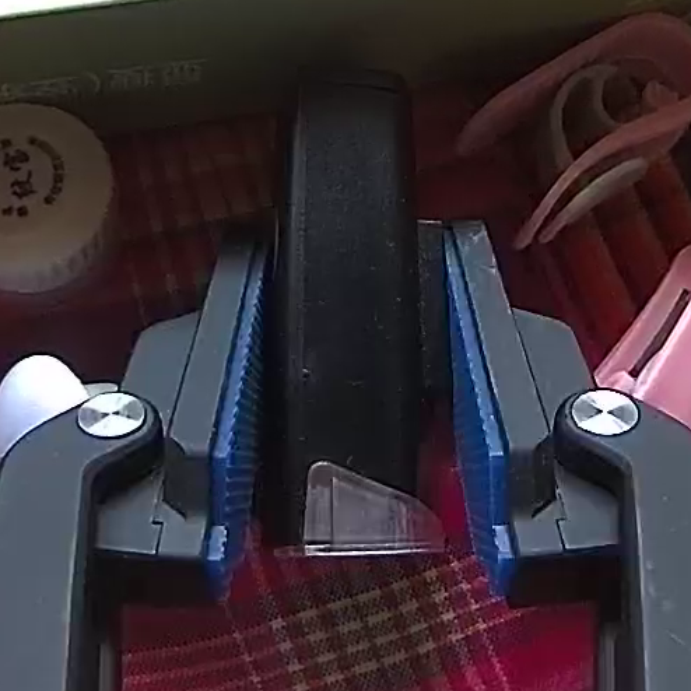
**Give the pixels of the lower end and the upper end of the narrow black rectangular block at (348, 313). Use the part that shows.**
(349, 544) and (347, 80)

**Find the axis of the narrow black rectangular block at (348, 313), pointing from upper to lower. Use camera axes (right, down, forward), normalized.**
x=0.00, y=0.97, z=-0.24

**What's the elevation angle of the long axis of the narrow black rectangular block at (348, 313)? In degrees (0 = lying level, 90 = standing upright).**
1 degree

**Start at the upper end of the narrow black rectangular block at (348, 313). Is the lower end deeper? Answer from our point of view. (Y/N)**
N

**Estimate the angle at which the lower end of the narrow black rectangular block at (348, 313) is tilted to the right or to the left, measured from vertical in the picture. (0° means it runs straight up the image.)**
0 degrees

